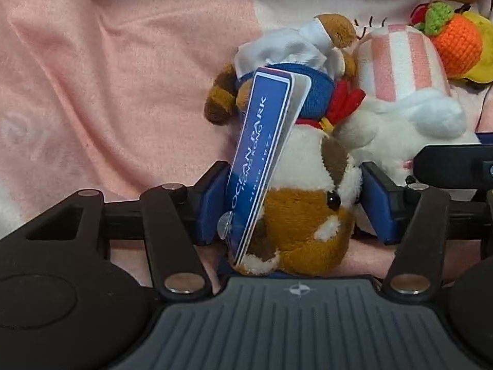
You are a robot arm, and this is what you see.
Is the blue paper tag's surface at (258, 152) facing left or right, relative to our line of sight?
Left.
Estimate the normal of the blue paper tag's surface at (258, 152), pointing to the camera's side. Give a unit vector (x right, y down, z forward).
[-0.74, -0.02, -0.67]
